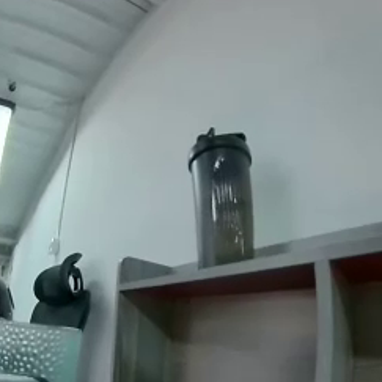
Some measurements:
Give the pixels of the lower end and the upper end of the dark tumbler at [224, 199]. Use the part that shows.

[227, 267] and [216, 128]

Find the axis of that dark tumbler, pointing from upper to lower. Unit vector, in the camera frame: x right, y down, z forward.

[0.04, 0.90, -0.44]

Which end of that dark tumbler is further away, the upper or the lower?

upper

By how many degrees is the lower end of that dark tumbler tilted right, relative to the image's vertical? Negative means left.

4

